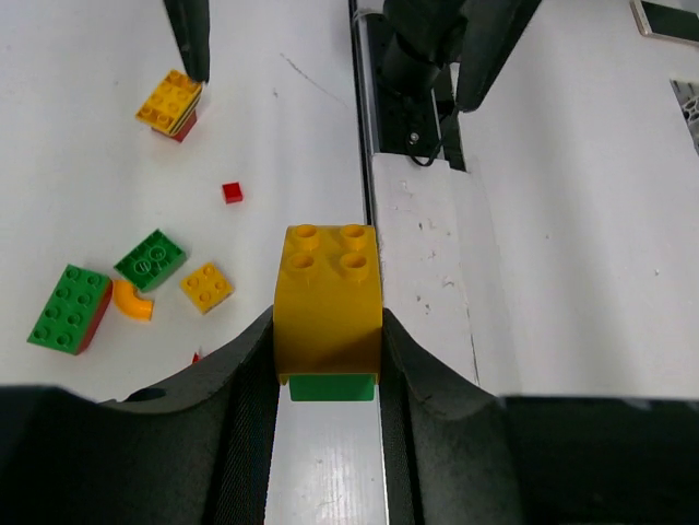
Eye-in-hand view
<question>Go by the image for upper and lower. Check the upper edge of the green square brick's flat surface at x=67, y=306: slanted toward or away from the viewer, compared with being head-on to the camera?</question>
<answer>away</answer>
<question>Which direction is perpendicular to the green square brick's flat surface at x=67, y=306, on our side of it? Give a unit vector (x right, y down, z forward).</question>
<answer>(0.31, -0.30, -0.90)</answer>
